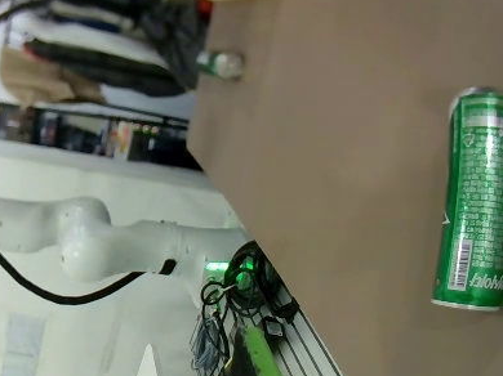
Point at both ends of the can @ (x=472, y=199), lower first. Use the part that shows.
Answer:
(x=464, y=308) and (x=468, y=89)
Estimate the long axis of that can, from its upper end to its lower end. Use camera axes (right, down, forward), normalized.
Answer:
(-0.09, 0.98, -0.16)
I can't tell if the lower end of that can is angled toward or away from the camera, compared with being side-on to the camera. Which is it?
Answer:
toward the camera
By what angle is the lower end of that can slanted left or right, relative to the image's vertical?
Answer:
left by 1 deg
